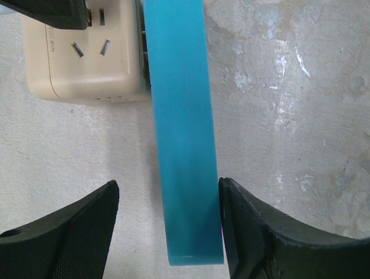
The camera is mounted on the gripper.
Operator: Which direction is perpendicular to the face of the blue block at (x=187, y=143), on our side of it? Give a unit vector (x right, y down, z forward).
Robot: [0.04, 0.07, -1.00]
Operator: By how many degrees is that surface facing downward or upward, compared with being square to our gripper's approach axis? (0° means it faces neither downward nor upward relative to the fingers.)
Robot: 44° upward
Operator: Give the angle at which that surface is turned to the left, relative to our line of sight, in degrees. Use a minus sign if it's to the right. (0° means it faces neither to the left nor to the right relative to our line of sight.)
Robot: -3
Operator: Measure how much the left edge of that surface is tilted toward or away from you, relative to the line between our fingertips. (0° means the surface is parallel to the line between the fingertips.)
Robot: 2° toward me
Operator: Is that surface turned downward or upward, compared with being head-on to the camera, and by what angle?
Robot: 5° downward
